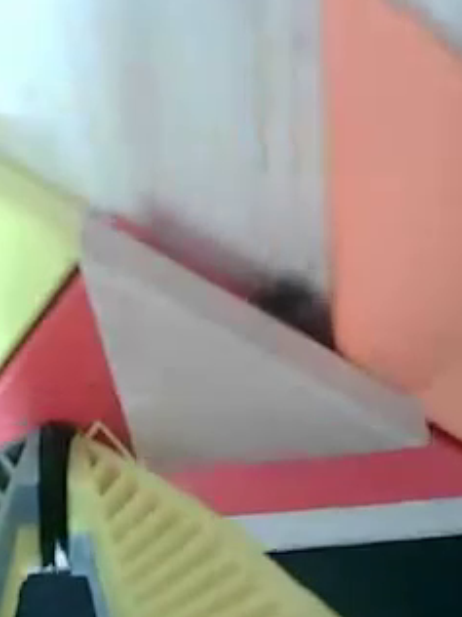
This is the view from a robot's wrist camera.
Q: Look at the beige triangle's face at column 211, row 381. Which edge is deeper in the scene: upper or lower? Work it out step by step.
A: Normal (right, down, forward): [0.02, 0.61, -0.80]
Result: lower
